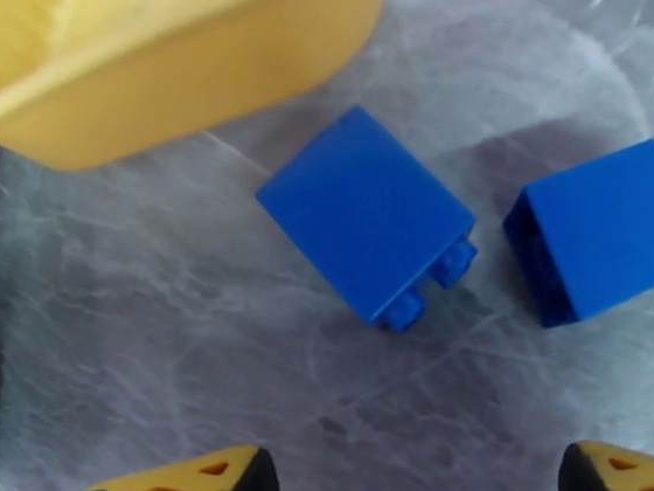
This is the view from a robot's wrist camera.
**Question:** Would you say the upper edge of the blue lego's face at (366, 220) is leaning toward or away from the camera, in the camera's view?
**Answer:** away from the camera

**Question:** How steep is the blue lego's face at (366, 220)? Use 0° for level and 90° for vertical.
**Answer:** 1°

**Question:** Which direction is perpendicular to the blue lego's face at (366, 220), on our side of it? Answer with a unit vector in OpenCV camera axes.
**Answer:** (-0.20, -0.20, -0.96)

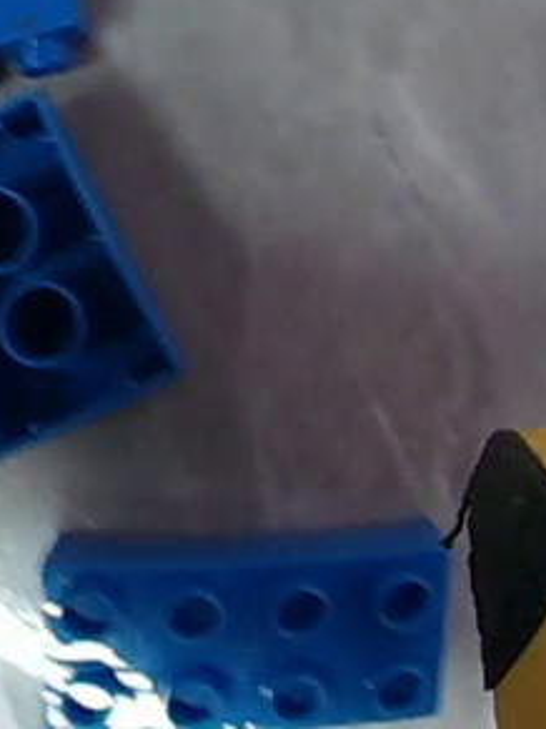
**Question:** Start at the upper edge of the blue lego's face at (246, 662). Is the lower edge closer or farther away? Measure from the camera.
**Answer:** farther away

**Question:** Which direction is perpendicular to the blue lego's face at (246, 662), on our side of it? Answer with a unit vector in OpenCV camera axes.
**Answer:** (0.07, 0.07, -0.99)

